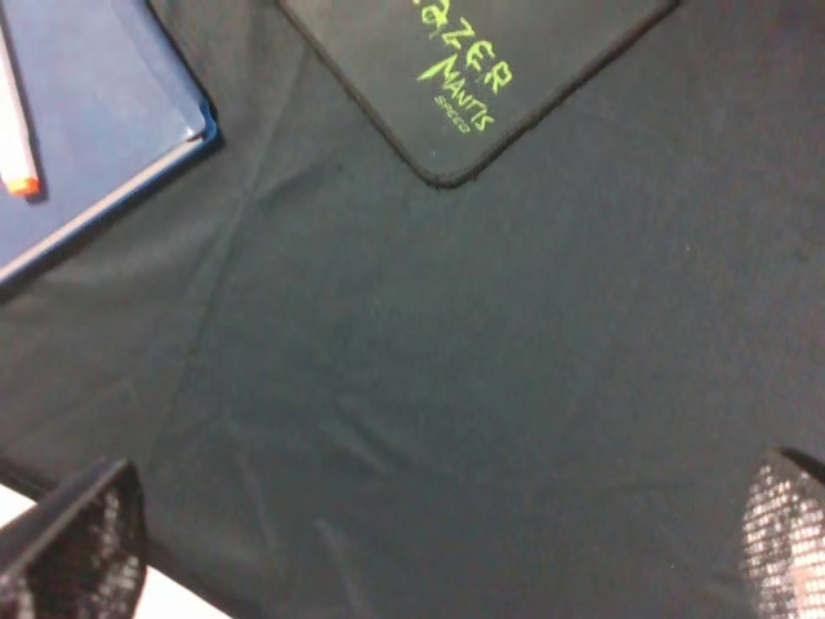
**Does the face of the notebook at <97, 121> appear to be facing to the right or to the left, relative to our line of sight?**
Left.

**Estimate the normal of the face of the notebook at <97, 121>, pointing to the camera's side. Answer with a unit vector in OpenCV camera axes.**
(-0.11, -0.07, -0.99)

